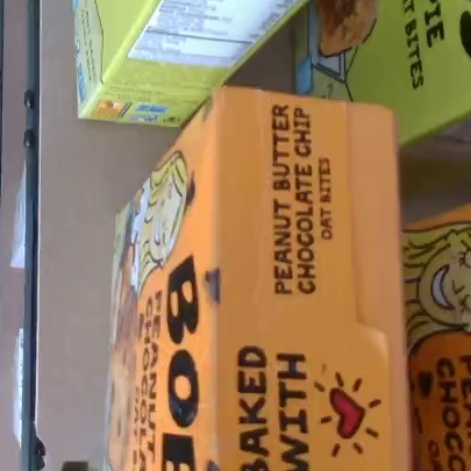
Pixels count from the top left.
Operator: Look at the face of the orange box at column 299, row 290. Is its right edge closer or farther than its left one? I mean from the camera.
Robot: farther
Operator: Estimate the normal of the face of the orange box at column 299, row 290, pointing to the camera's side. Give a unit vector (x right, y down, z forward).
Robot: [0.28, -0.20, -0.94]
